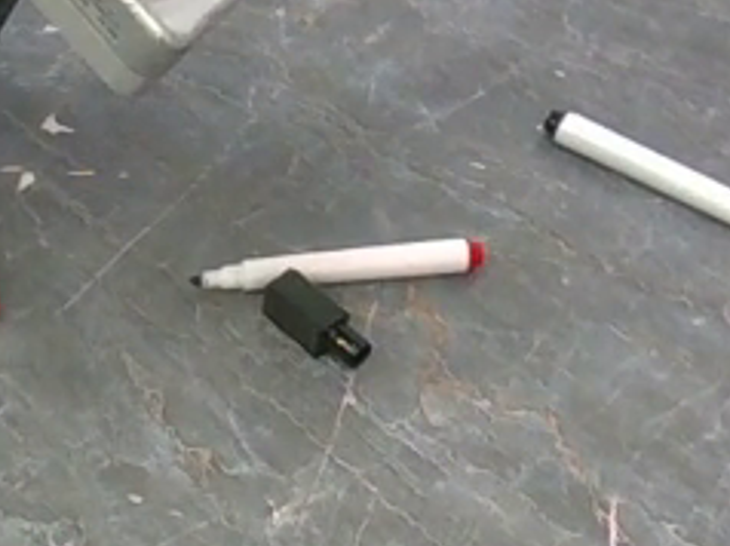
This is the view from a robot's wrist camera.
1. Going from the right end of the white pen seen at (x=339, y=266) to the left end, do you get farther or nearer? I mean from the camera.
nearer
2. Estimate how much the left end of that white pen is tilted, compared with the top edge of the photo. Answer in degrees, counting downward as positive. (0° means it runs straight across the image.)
5
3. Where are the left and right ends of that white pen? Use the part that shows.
(x=197, y=277) and (x=486, y=254)
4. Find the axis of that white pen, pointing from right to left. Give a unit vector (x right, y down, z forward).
(-0.98, 0.06, -0.21)
